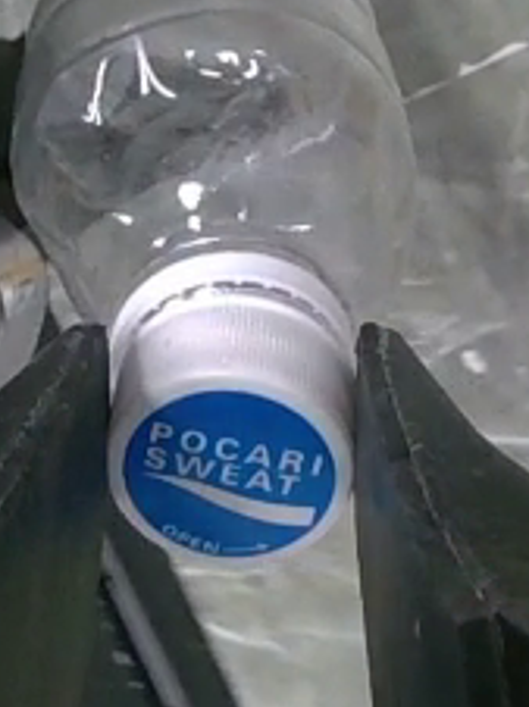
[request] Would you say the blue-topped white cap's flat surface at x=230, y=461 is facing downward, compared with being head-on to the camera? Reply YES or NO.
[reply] YES
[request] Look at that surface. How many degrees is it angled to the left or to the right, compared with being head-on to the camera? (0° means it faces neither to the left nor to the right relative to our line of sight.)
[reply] left by 5 degrees
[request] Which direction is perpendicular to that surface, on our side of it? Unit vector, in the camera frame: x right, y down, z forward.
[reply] [-0.05, 0.53, -0.85]
